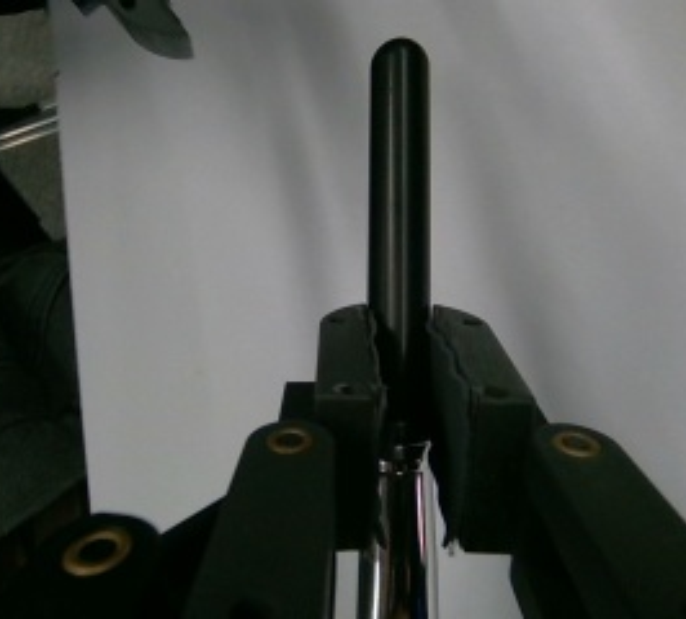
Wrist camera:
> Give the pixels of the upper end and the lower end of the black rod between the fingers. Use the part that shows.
399,39 and 403,431
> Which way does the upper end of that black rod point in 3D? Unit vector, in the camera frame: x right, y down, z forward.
[0.00, -1.00, 0.05]
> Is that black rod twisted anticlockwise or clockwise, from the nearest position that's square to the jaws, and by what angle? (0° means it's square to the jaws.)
anticlockwise by 1°
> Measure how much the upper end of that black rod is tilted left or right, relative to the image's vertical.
left by 1°
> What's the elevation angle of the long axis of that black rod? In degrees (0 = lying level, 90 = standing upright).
17°
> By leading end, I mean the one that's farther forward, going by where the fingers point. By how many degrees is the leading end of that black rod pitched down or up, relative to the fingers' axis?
up by 69°
